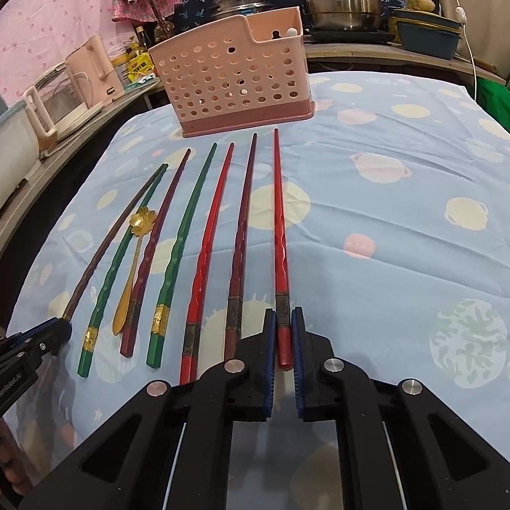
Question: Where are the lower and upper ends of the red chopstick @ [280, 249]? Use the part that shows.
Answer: [285, 370] and [275, 128]

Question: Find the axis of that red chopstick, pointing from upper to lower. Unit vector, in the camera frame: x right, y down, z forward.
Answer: [-0.03, 0.79, -0.61]

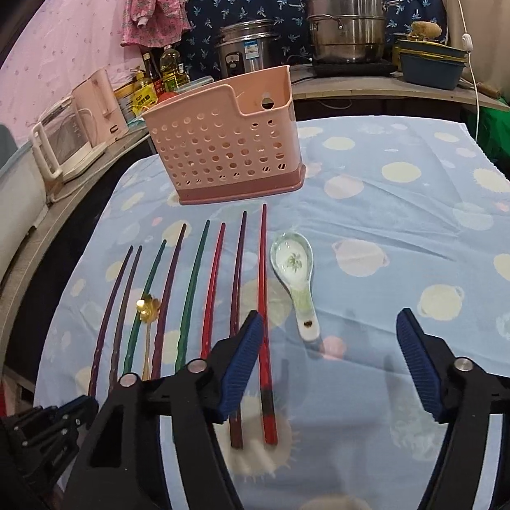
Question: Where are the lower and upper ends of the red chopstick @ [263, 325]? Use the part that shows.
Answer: [272, 445] and [265, 204]

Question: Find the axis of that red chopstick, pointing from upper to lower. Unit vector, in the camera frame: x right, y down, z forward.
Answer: [-0.04, 0.75, -0.66]

